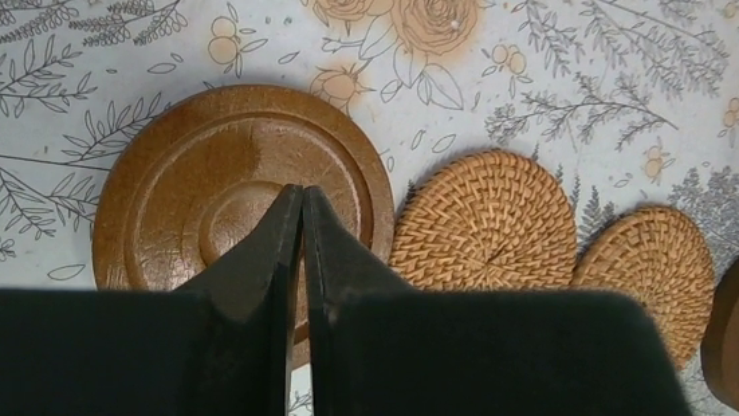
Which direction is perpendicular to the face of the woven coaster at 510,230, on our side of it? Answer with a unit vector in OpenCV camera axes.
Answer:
[0.41, 0.26, -0.87]
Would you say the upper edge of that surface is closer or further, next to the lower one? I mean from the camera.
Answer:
closer
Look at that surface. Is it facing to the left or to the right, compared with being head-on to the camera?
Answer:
right
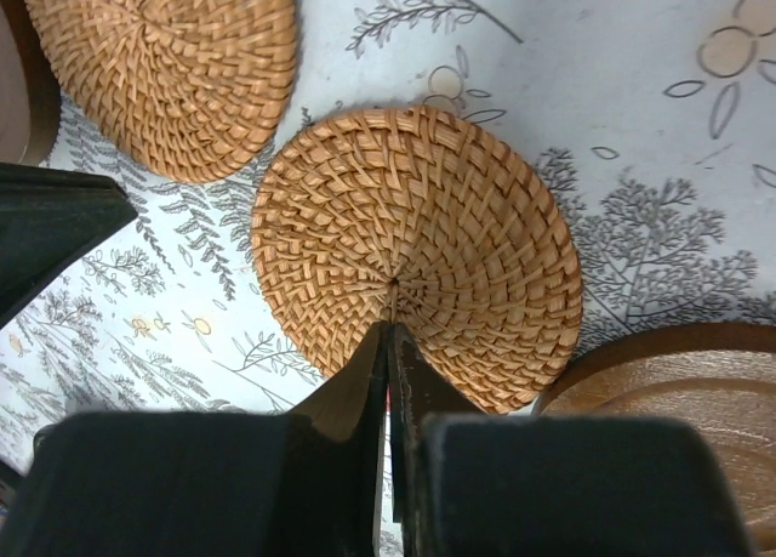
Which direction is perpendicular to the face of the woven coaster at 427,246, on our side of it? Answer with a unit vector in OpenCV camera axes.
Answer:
[-0.38, 0.44, -0.81]
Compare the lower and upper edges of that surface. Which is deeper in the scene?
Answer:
the lower edge
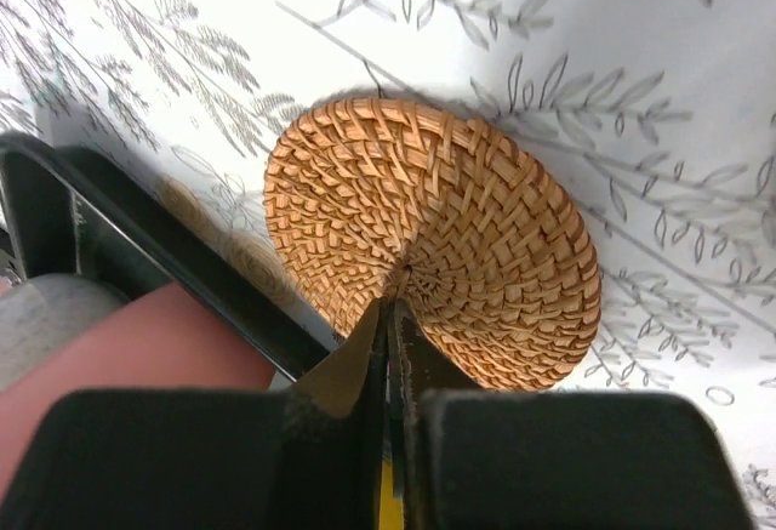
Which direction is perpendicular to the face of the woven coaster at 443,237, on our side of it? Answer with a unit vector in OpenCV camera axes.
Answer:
[-0.48, 0.59, -0.65]
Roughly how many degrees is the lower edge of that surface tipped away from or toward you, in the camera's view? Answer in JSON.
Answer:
{"direction": "away", "degrees": 37}
